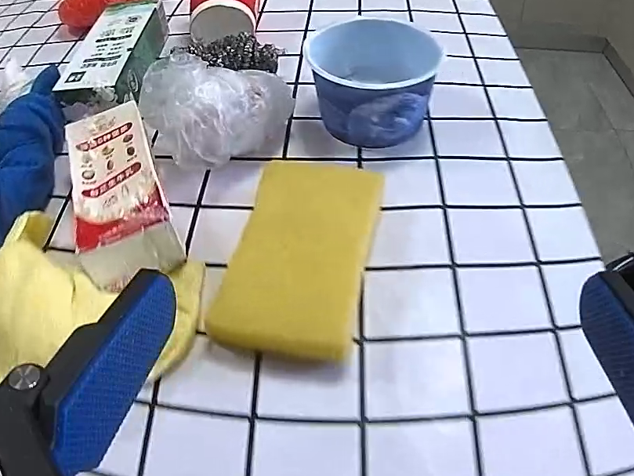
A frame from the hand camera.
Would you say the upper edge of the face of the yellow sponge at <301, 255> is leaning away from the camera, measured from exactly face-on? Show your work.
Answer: Normal (right, down, forward): x=-0.05, y=-0.57, z=-0.82
Result: yes
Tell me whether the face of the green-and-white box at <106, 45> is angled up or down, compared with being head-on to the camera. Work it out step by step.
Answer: Normal (right, down, forward): x=-0.07, y=-0.56, z=-0.82
Result: up
